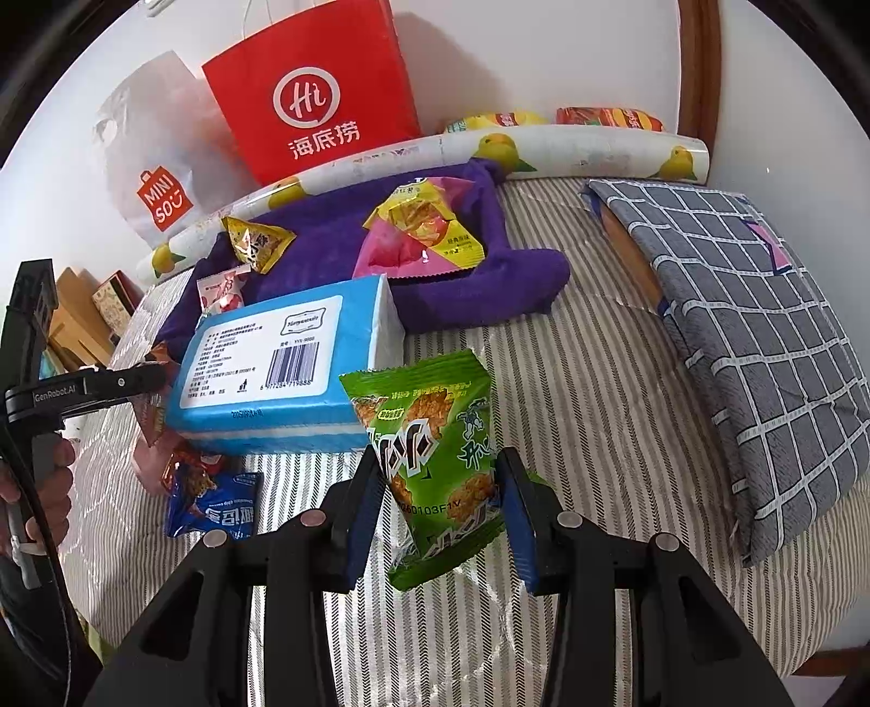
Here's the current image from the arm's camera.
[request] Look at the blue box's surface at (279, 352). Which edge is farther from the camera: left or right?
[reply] the left edge
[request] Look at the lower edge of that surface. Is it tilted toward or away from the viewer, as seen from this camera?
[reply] toward the viewer
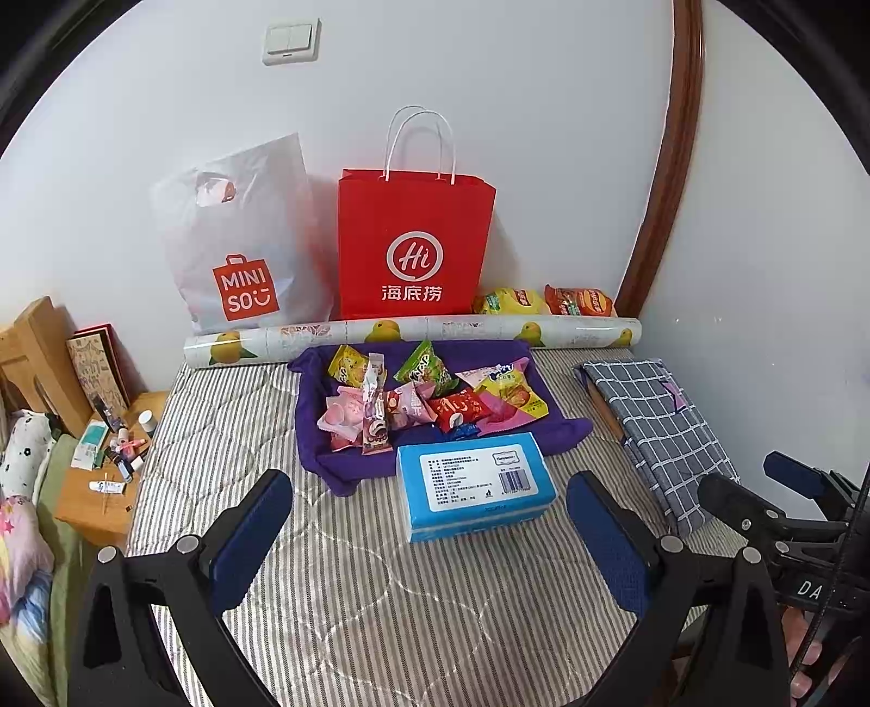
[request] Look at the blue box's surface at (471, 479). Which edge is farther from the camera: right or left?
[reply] the right edge
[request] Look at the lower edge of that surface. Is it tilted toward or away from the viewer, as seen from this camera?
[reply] toward the viewer
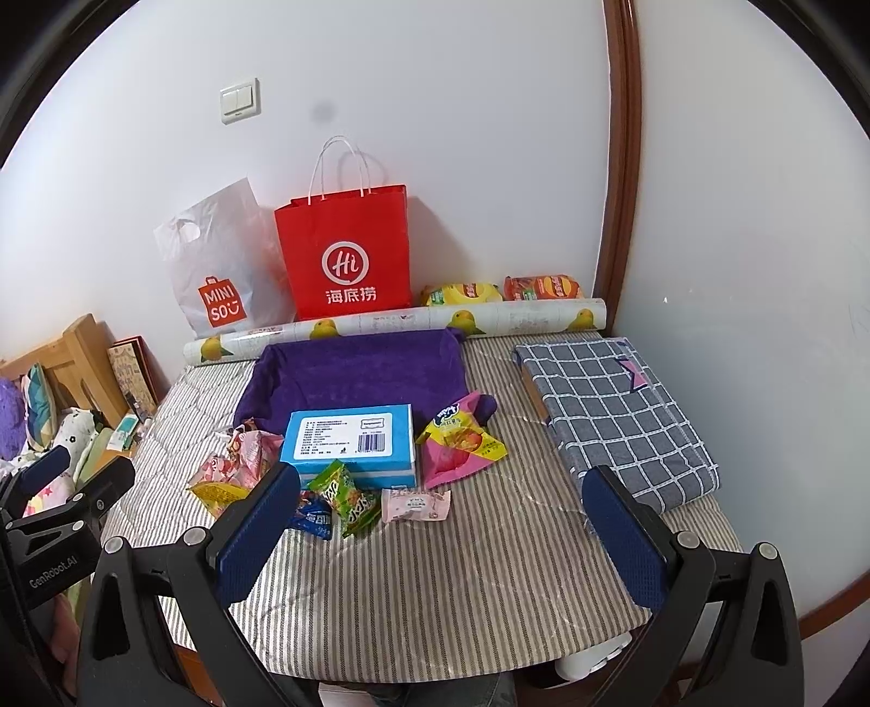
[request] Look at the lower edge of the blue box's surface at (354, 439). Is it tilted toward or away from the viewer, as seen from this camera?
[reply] toward the viewer
